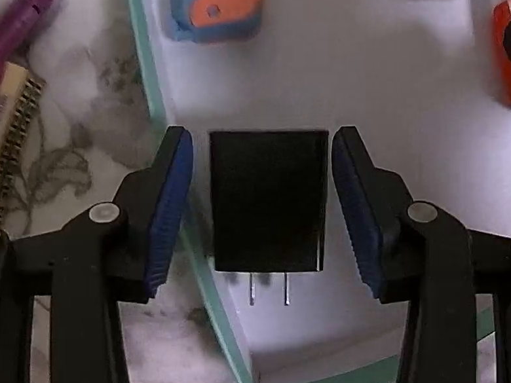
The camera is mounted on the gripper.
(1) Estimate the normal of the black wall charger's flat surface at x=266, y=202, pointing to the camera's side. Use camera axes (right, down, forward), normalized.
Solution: x=0.01, y=0.15, z=-0.99
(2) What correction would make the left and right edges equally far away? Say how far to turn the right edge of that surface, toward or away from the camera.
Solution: Turn it toward the camera by 2 degrees.
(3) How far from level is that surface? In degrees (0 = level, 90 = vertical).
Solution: 11 degrees.
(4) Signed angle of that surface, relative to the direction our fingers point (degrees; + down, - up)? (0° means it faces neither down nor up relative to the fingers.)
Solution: -29
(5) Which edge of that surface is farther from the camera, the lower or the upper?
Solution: Lower.
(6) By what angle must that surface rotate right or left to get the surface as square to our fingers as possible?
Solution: Turn it left by 1 degree.
